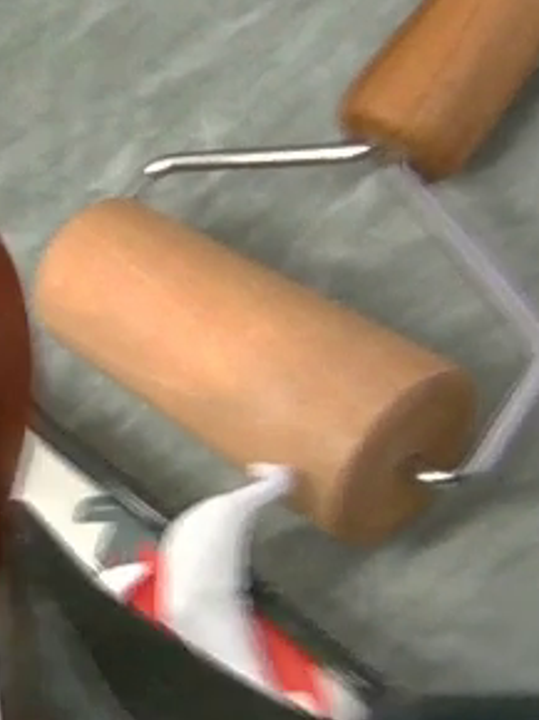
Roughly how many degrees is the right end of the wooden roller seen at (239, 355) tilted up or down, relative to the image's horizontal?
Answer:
31 degrees down
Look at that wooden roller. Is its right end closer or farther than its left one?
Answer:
closer
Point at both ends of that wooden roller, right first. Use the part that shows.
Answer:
(444, 478) and (52, 242)
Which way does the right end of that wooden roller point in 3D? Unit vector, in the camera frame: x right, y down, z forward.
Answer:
x=0.72, y=0.45, z=-0.54
